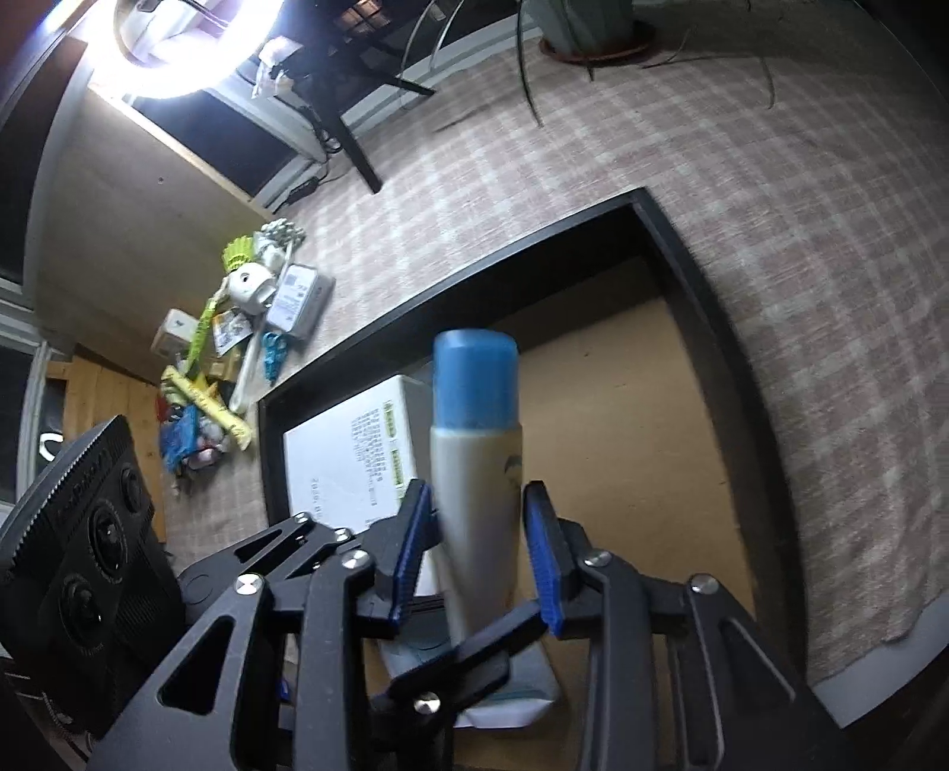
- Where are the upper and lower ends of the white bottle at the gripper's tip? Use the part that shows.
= (475, 329) and (481, 643)
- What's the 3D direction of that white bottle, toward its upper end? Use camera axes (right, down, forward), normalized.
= [-0.02, -1.00, 0.08]
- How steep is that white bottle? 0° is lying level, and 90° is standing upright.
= 9 degrees
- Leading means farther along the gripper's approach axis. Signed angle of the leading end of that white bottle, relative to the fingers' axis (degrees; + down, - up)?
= -72
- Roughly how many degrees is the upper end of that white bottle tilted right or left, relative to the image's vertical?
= left by 1 degree
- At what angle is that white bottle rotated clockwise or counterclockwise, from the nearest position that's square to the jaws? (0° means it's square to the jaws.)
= counterclockwise by 1 degree
